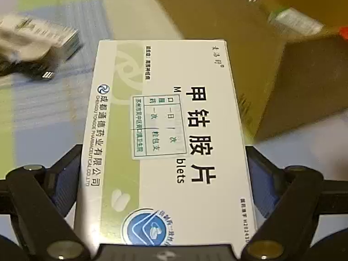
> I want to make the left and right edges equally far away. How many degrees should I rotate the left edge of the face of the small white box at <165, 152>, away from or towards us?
Turn it away from us by 1 degree
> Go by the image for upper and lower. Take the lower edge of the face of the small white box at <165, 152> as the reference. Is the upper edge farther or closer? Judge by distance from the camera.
Farther
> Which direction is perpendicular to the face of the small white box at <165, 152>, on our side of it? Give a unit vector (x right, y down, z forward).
x=0.04, y=-0.52, z=-0.85
